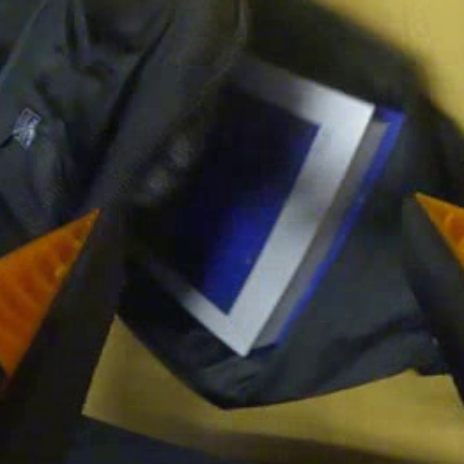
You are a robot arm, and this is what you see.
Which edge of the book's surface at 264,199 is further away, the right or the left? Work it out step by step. Normal (right, down, forward): (-0.69, 0.12, -0.71)
Result: the left edge
